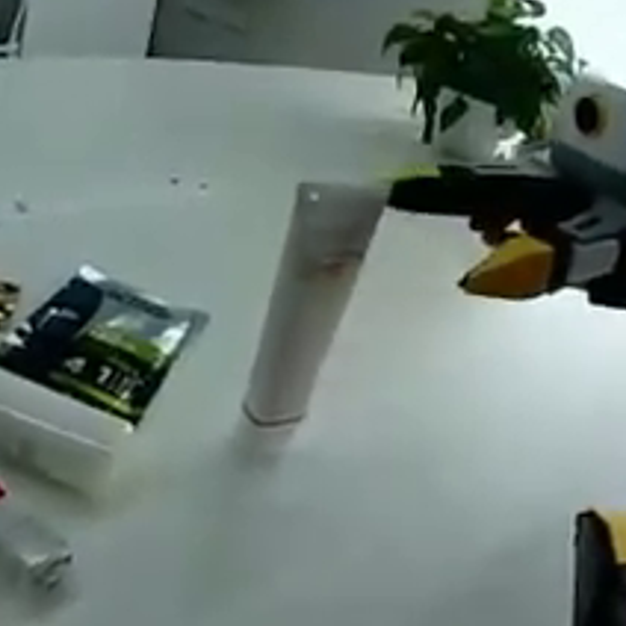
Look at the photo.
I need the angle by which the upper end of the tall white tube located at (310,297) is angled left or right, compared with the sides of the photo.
right by 19°

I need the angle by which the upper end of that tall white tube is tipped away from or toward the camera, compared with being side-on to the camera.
toward by 28°

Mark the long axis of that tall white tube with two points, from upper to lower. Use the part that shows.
(353,165) and (265,429)

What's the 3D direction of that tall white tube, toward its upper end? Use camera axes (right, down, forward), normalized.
(0.29, -0.84, -0.47)

